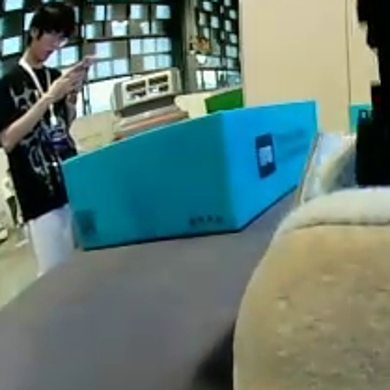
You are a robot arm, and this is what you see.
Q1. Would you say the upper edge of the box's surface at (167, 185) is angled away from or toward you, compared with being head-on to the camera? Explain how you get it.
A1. Normal (right, down, forward): [-0.51, 0.29, -0.81]
Result: toward

